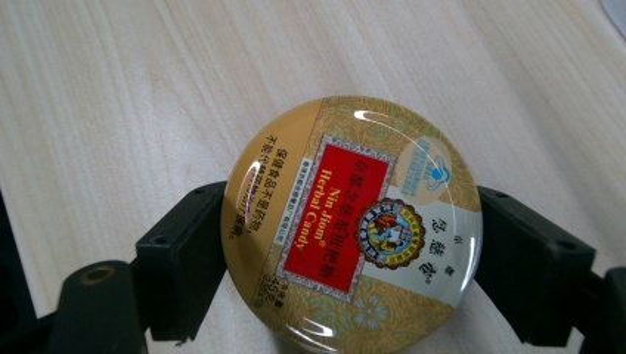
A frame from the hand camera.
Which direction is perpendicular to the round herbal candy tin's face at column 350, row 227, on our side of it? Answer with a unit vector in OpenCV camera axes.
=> (-0.07, -0.16, -0.98)
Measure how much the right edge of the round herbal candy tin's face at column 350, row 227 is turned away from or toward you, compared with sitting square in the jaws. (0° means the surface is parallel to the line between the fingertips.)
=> 4 deg toward me
